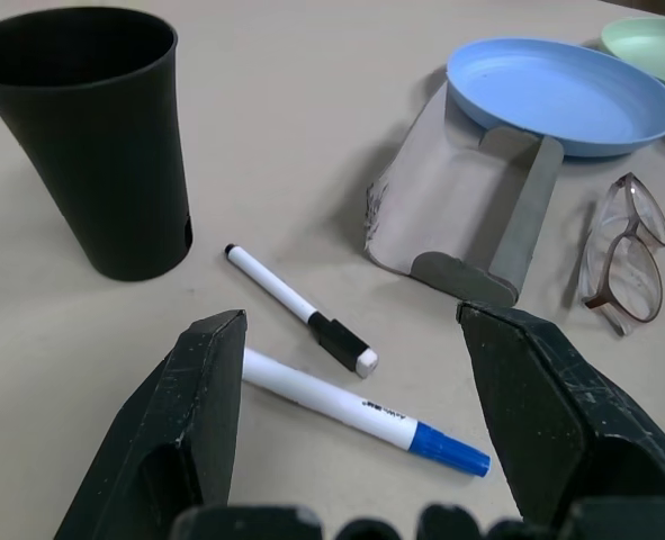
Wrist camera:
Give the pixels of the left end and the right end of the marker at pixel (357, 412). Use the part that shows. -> (239, 362) and (488, 468)
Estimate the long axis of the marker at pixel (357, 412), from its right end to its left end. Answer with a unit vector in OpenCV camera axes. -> x=-0.93, y=-0.34, z=0.16
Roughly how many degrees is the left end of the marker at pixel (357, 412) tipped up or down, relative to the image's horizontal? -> 23 degrees up
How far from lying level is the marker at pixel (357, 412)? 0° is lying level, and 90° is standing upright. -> 0 degrees
